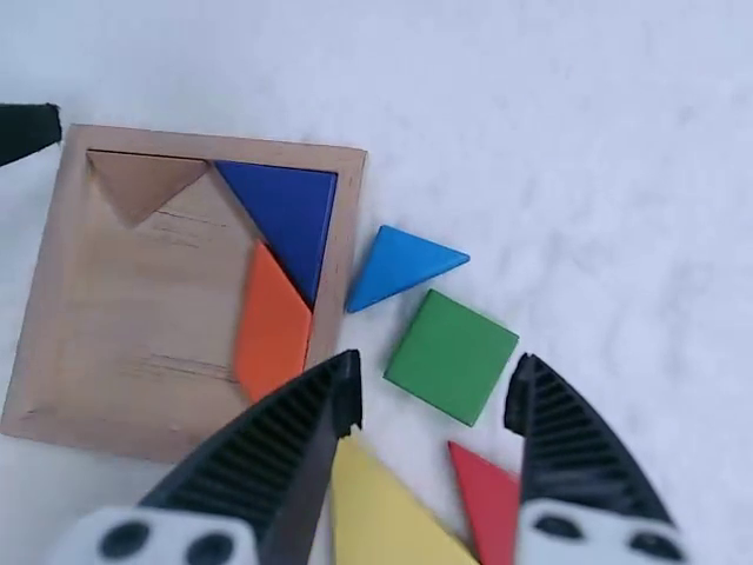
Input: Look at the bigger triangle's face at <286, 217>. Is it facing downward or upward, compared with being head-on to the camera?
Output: Up.
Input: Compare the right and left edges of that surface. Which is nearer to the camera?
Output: Right.
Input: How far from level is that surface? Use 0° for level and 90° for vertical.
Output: 1°.
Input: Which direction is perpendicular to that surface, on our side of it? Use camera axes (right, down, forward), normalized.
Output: x=-0.10, y=-0.11, z=-0.99
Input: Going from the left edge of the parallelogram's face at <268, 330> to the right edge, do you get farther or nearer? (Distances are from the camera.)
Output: Nearer.
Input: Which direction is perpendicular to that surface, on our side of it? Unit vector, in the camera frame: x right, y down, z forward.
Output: x=-0.08, y=-0.10, z=-0.99
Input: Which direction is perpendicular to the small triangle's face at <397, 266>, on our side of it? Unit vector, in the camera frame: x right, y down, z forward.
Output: x=-0.12, y=-0.13, z=-0.98
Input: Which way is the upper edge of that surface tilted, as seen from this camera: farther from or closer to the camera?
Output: Farther.
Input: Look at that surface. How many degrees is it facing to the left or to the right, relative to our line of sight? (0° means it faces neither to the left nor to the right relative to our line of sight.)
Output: 5° left.
